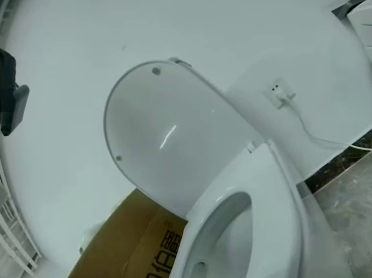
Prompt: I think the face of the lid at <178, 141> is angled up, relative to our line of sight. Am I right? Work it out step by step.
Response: Normal (right, down, forward): [-0.43, 0.18, -0.89]
Result: no

